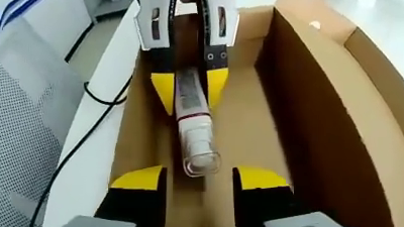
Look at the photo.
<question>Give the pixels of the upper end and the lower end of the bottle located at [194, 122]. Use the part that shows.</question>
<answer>[185, 68] and [203, 176]</answer>
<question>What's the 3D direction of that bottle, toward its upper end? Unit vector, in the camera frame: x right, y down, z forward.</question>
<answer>(-0.15, -0.76, 0.63)</answer>
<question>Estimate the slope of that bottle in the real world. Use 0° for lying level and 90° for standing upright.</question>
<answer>1°</answer>
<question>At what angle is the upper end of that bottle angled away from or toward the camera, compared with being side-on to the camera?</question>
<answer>away by 40°</answer>
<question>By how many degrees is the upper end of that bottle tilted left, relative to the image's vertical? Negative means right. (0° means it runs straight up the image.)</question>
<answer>9</answer>
